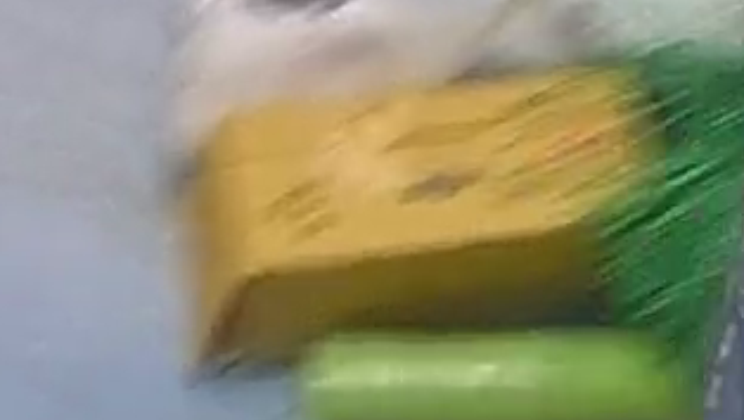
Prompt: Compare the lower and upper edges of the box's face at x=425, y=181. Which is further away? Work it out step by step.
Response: Normal (right, down, forward): [0.05, -0.58, -0.81]
Result: upper

